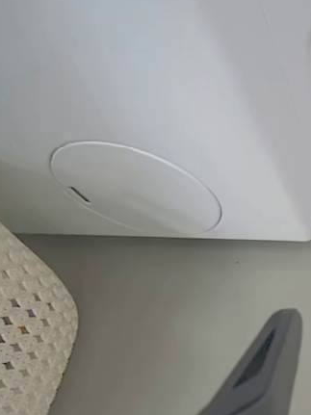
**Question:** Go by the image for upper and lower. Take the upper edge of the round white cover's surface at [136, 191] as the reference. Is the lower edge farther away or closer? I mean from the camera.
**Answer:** farther away

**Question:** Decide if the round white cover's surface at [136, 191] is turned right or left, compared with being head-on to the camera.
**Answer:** left

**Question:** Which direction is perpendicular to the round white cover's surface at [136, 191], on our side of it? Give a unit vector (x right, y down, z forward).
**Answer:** [-0.31, 0.83, -0.46]

